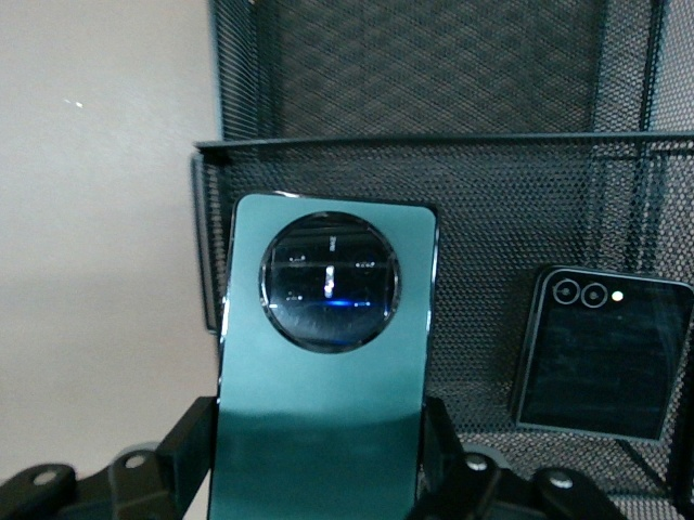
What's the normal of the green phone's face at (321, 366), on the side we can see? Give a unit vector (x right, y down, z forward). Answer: [0.01, 0.00, -1.00]
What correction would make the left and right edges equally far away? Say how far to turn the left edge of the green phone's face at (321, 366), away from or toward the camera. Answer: Turn it 3 degrees toward the camera.
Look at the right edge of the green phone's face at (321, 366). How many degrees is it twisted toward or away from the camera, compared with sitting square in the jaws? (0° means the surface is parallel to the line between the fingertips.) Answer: 0 degrees.
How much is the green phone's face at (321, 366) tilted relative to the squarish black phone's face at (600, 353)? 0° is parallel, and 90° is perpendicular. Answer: 10 degrees.
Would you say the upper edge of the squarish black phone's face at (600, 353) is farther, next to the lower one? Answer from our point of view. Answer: No.
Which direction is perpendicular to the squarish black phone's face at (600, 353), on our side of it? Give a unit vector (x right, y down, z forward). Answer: [-0.06, 0.17, -0.98]
